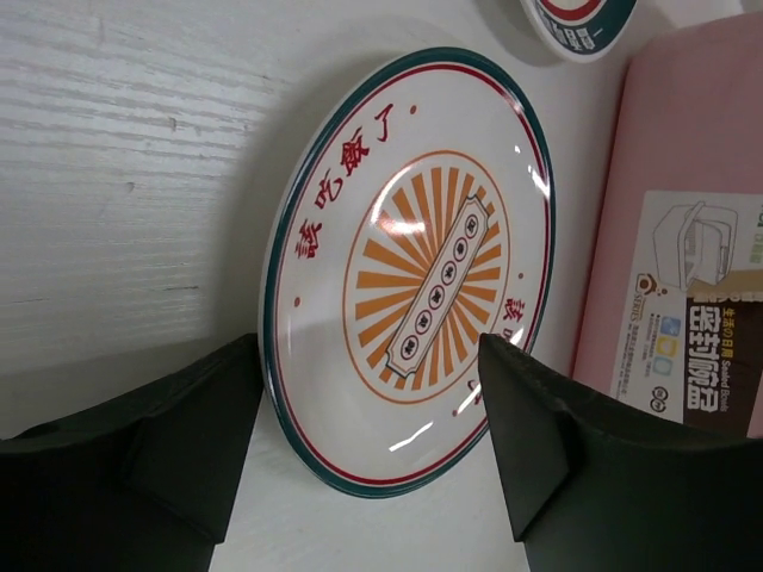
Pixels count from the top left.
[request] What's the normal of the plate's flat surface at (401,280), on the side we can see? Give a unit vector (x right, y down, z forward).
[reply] [0.70, 0.20, -0.68]
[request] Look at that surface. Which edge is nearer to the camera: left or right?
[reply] Left.
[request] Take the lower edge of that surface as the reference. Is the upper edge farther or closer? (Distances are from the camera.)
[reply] Closer.
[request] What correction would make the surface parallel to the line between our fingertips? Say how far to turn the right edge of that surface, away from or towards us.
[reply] Turn it towards us by 45 degrees.
